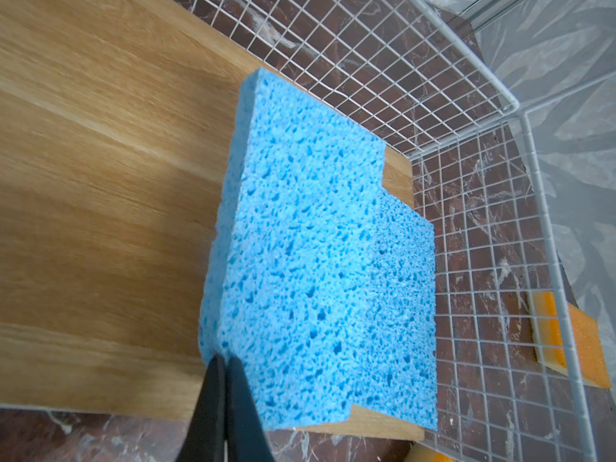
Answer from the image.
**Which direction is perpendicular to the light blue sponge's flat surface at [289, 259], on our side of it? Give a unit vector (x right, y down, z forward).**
[0.68, 0.01, -0.73]

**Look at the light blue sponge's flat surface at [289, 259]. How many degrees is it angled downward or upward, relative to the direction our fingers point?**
28 degrees up.

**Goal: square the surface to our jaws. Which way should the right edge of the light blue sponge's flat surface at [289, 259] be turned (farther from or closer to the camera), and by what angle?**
Turn it 25 degrees closer to the camera.

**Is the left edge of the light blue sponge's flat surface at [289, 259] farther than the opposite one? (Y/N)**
N

